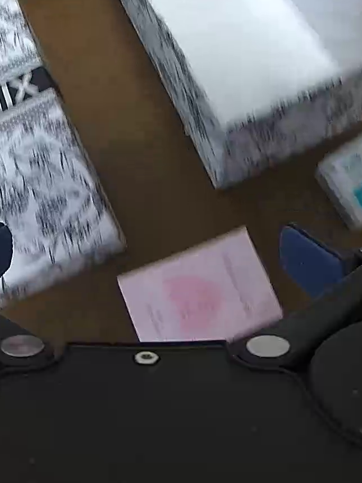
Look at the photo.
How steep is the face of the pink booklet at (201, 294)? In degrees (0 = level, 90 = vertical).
3 degrees.
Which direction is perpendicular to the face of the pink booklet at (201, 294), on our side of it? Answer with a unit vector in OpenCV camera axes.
(-0.03, -0.12, -0.99)
